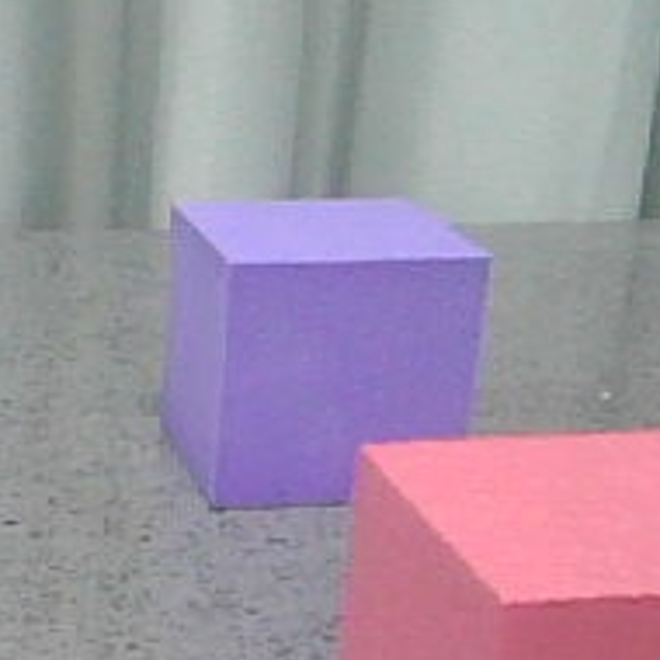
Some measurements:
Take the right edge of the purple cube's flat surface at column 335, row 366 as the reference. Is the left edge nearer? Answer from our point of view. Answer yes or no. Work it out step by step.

Normal (right, down, forward): x=0.27, y=0.30, z=-0.91
Result: yes

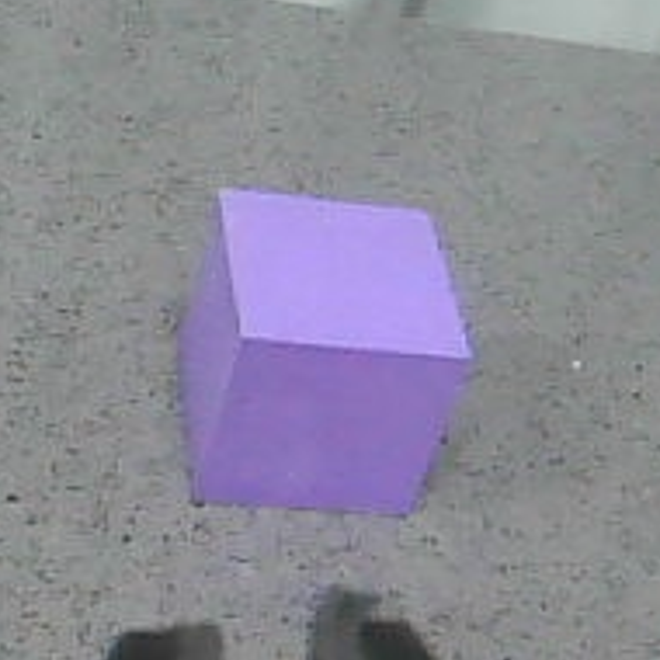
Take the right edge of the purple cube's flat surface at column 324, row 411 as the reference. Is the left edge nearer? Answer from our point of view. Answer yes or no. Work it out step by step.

Normal (right, down, forward): x=0.12, y=0.67, z=-0.74
Result: yes

